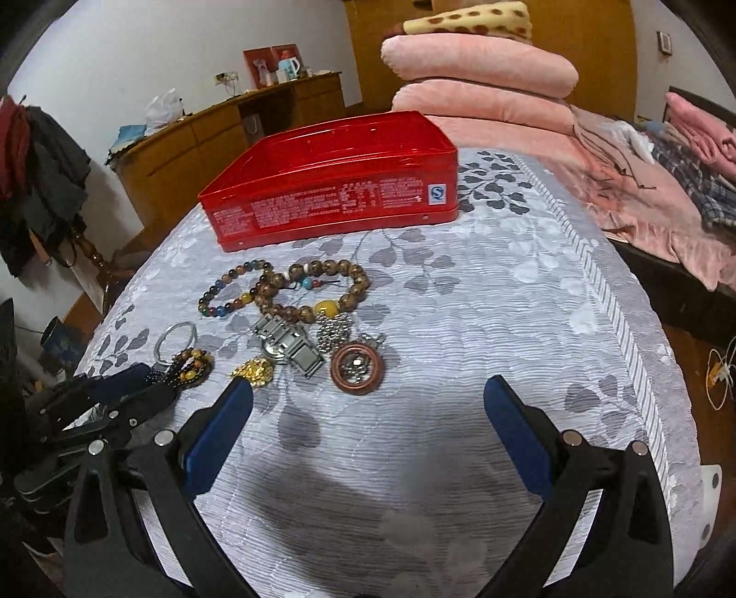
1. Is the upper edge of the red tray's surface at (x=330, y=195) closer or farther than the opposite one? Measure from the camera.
Closer
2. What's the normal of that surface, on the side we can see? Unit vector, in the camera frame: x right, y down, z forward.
[0.00, 0.72, -0.69]
